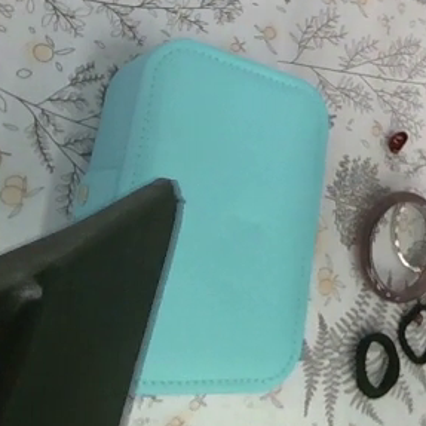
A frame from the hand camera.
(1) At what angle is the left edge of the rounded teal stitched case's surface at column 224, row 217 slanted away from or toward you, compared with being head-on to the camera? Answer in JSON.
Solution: {"direction": "toward", "degrees": 29}
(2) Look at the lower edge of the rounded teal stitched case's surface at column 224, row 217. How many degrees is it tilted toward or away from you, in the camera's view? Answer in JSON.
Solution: {"direction": "away", "degrees": 1}
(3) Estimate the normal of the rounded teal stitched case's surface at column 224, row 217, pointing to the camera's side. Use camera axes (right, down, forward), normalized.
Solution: x=0.47, y=0.01, z=-0.88
